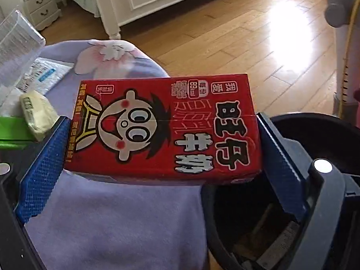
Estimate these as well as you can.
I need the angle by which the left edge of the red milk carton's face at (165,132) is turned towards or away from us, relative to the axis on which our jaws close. away by 8 deg
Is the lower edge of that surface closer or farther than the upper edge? closer
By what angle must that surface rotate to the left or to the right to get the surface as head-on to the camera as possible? turn it right by 7 deg
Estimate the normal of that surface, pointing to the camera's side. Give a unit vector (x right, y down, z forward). (-0.07, -0.34, -0.94)
